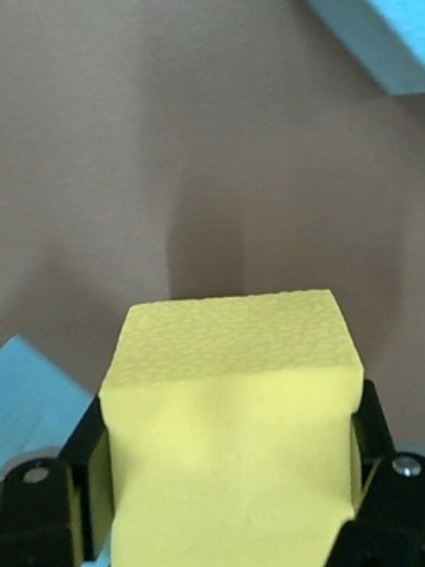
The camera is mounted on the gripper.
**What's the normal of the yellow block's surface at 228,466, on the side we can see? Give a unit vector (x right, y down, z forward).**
(-0.02, 0.21, -0.98)

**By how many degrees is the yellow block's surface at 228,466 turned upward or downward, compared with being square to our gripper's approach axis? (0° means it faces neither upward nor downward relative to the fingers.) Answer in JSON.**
{"direction": "up", "degrees": 4}

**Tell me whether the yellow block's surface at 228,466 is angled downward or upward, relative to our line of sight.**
Down

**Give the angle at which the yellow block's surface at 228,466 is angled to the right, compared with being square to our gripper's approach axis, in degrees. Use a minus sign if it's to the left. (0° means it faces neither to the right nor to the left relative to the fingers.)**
5

